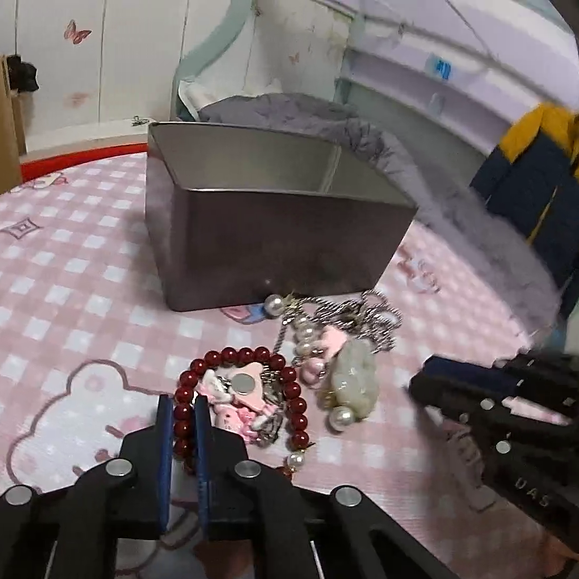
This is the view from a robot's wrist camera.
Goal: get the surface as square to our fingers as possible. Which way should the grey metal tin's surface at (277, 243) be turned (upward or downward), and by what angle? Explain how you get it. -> Normal (right, down, forward): (0.41, 0.70, -0.58)
Fingers: (-0.32, -0.16, 0.93)
Result: Turn it upward by 36 degrees
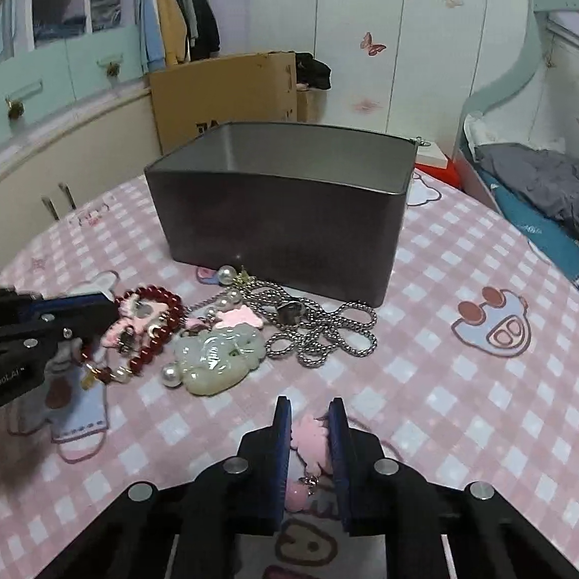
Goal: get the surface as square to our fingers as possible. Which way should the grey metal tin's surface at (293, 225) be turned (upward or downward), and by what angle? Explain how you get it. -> Normal (right, down, forward): (-0.38, 0.66, -0.65)
Fingers: (0.05, -0.13, 0.99)
Result: Turn it upward by 37 degrees
